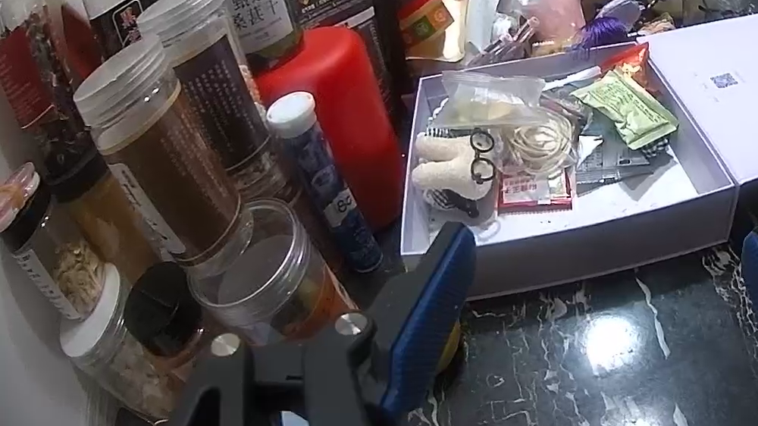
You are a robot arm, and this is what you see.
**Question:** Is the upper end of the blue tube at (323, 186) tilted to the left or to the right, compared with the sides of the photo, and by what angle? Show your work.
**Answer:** Ends: upper (281, 96); lower (374, 272)
Result: 28 degrees to the left

